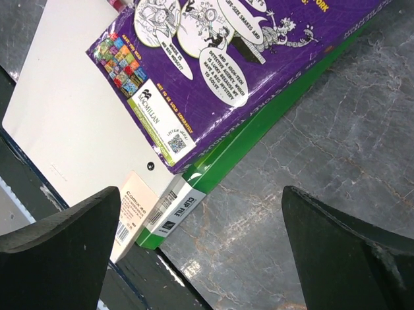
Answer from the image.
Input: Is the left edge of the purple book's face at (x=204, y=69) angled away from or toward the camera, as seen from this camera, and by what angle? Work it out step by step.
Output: Normal (right, down, forward): (-0.40, 0.07, -0.91)
Result: 25° away.
